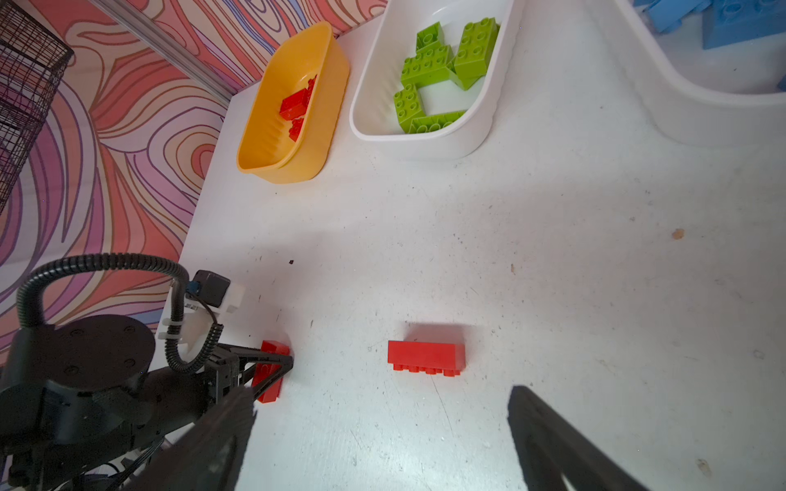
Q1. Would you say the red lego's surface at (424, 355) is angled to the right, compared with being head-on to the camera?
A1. No

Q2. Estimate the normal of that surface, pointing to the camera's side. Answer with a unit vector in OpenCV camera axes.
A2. x=-0.48, y=-0.30, z=-0.82

